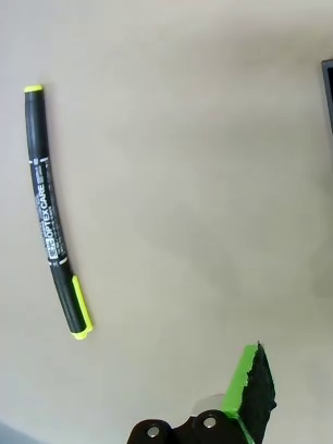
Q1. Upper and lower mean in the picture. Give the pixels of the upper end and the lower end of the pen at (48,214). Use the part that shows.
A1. (31,86) and (84,338)

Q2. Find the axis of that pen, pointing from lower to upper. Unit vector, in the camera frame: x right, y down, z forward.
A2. [-0.13, -0.93, -0.35]

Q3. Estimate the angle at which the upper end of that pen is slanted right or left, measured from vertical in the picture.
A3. 12 degrees left.

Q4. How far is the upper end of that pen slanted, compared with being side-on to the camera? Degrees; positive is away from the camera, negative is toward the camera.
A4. -18

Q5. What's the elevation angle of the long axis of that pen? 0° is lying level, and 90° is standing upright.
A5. 0 degrees.

